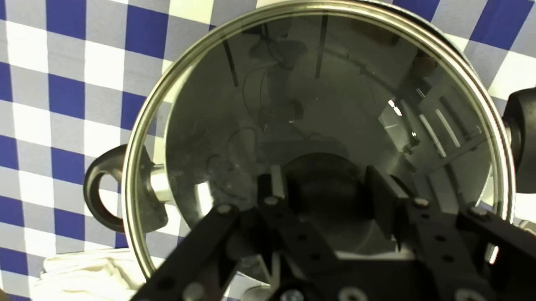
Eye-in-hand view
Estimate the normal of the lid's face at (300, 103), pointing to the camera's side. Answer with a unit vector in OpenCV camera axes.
(-0.03, 0.07, -1.00)

